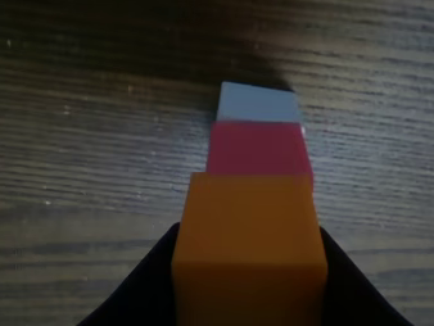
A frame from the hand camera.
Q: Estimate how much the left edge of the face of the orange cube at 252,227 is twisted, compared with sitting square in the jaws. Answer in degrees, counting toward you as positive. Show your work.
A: Normal (right, down, forward): (0.00, -0.76, -0.64)
Line between the fingertips: (0.99, 0.03, -0.12)
Result: 3
